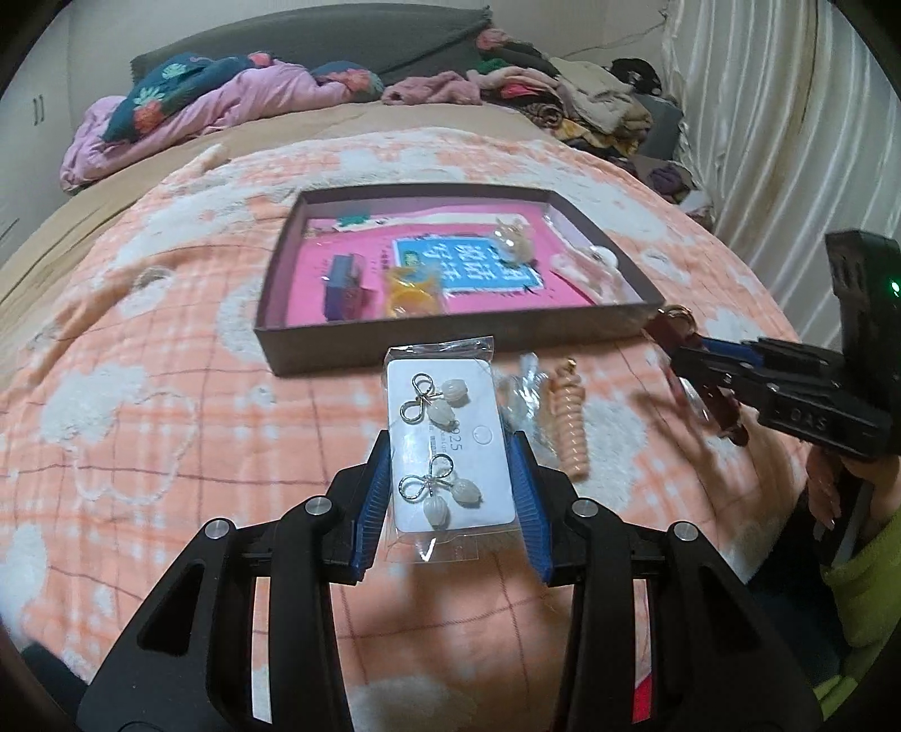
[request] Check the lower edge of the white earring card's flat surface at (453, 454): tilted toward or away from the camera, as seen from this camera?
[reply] toward the camera
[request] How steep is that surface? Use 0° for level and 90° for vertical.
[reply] 11°
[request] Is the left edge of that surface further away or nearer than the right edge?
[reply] nearer
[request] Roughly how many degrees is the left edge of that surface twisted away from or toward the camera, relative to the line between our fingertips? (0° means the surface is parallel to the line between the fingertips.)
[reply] 9° toward the camera
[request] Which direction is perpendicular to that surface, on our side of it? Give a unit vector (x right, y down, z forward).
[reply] x=0.18, y=-0.50, z=-0.85
